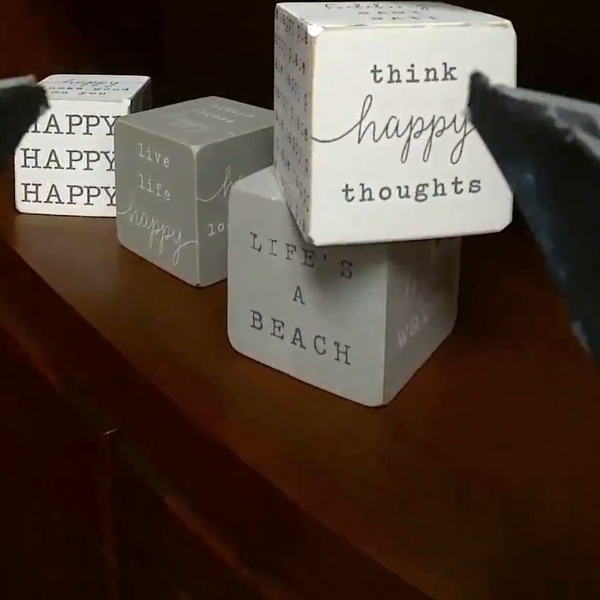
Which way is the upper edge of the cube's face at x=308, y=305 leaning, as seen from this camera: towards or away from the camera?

towards

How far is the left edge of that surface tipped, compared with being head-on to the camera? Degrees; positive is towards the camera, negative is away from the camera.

-37

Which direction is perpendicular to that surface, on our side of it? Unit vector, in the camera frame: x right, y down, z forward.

(-0.57, 0.38, -0.73)

